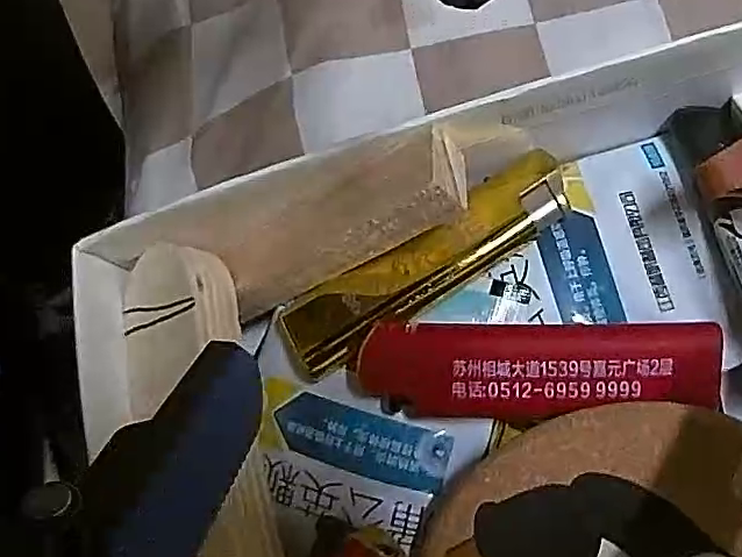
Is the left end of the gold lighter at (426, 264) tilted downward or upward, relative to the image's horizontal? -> Down.
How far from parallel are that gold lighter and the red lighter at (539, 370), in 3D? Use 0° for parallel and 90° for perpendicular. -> 31°.
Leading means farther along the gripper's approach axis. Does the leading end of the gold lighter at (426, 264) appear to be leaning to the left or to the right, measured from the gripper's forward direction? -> Right.
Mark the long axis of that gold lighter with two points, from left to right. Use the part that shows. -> (286, 349) and (566, 178)
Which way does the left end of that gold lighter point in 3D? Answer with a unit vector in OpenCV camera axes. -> (-0.85, 0.52, 0.07)
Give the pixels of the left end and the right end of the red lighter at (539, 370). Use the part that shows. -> (355, 373) and (722, 357)
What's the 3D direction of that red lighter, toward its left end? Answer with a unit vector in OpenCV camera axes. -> (-0.97, 0.03, 0.24)
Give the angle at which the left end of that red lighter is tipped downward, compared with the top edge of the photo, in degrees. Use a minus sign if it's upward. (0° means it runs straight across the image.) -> 3
